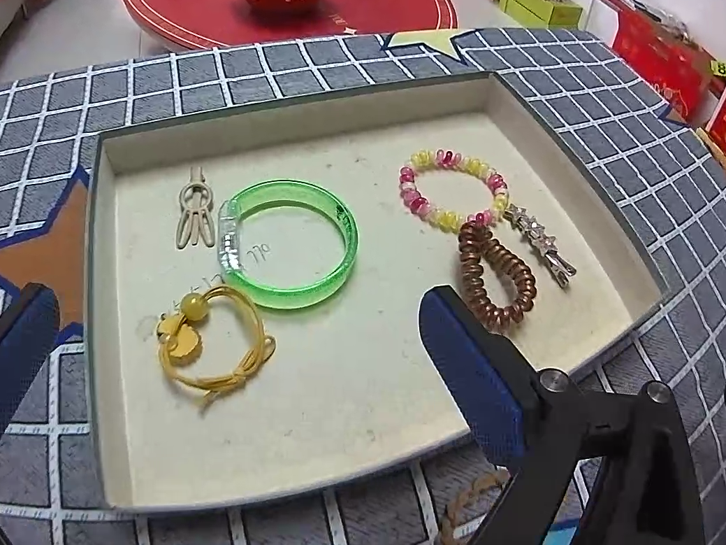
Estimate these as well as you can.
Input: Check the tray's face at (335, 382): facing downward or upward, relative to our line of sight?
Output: Up
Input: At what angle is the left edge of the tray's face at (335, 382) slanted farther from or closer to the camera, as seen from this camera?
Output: Closer by 7 degrees
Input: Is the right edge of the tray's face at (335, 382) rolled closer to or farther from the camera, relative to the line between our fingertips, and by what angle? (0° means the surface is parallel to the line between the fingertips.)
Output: Closer by 5 degrees
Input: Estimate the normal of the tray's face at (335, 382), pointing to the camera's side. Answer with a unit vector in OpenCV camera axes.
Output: (0.15, -0.51, -0.84)
